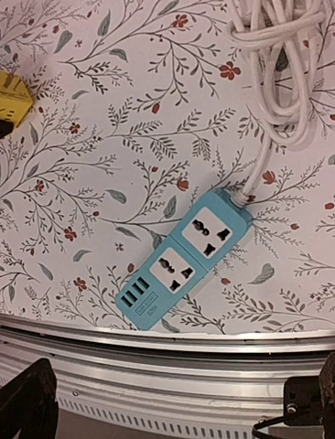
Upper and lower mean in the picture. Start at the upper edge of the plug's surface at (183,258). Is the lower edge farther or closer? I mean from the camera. Farther
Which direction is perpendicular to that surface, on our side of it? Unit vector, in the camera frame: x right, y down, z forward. x=-0.39, y=0.17, z=-0.91
